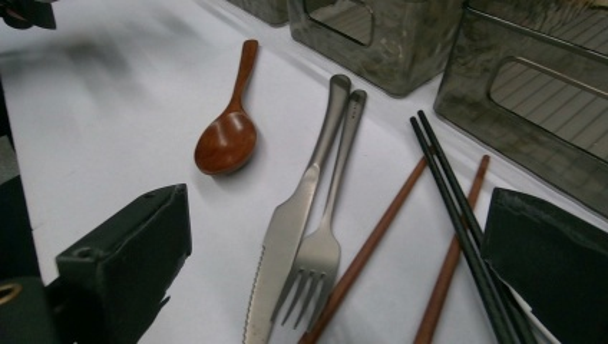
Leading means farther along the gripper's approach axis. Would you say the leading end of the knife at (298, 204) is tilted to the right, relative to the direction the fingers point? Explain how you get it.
Ends: upper (350, 77); lower (242, 342)
Axis, lower to upper (right, down, forward): x=0.33, y=-0.76, z=0.56
Fingers: x=-0.01, y=-0.31, z=0.95
Result: yes

